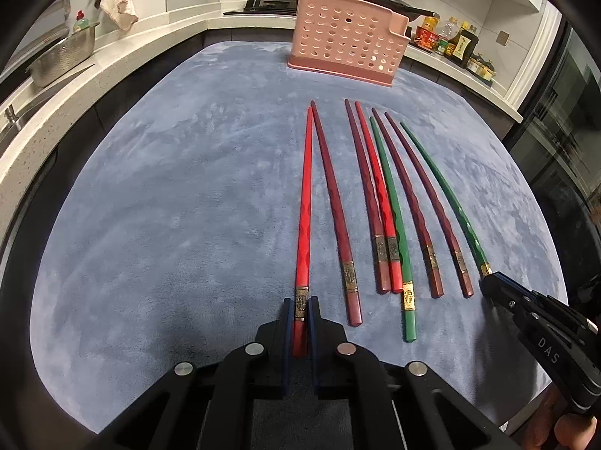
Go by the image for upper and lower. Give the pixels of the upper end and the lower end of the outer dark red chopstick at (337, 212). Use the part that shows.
(312, 101) and (356, 325)

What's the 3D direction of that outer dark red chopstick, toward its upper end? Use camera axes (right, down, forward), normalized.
[-0.08, -0.85, 0.52]

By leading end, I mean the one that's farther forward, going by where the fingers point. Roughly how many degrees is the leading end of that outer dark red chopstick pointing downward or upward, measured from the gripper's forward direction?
48° up

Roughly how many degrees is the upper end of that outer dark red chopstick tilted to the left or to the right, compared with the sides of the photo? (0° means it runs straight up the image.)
11° left

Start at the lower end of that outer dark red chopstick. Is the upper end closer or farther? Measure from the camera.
farther

